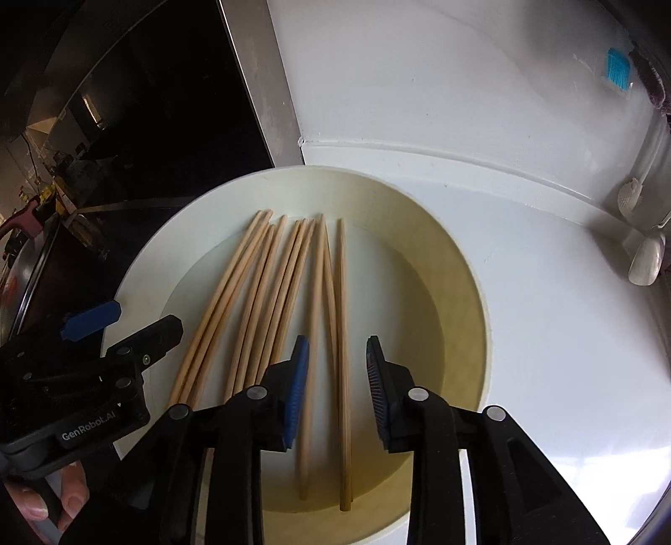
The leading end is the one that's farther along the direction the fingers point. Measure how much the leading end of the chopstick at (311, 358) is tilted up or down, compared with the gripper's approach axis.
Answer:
47 deg up.
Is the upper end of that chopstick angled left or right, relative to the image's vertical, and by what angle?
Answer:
4 deg right.
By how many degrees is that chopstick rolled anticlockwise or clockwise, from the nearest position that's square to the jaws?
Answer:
3 deg clockwise.
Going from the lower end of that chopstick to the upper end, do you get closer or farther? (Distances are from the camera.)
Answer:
Farther.
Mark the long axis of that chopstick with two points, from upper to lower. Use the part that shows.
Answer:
(324, 214) and (302, 499)
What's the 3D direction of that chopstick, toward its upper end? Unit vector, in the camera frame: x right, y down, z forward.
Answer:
(0.05, -0.86, 0.51)
